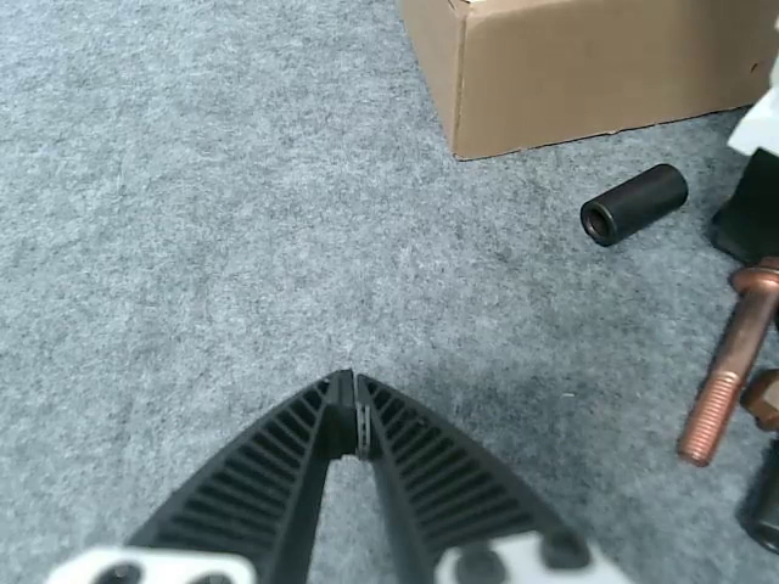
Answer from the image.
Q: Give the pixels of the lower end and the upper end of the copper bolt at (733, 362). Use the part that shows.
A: (692, 463) and (773, 257)
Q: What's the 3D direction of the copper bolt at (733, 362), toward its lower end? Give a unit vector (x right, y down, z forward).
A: x=-0.52, y=0.80, z=-0.30
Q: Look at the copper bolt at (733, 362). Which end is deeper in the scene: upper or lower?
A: the upper end
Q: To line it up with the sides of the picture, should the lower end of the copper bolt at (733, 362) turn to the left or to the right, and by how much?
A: turn it 22° to the right
